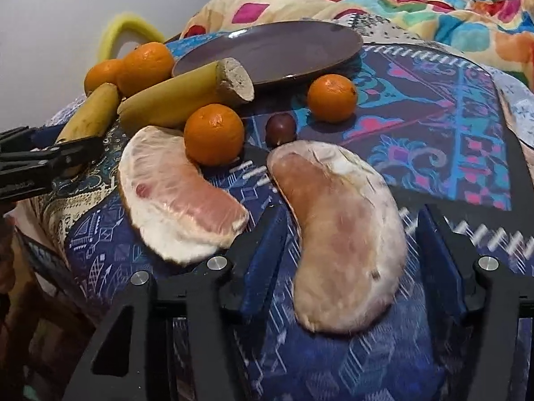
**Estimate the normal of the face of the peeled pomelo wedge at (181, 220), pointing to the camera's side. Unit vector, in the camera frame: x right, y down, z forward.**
(0.15, -0.67, -0.73)

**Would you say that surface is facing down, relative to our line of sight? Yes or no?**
No.

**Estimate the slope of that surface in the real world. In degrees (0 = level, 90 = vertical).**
20°.

